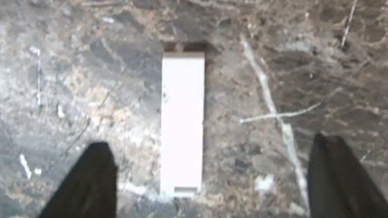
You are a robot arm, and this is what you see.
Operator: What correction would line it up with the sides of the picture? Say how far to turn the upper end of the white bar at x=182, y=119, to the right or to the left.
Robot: turn it 1° to the left
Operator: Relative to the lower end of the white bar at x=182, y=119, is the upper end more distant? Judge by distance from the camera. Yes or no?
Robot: no
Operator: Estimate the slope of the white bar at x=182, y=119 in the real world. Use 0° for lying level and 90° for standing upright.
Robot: 1°
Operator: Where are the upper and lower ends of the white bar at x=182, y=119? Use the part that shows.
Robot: x=183, y=51 and x=180, y=196
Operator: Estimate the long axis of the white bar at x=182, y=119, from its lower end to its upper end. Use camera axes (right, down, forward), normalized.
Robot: (0.02, -0.90, -0.44)
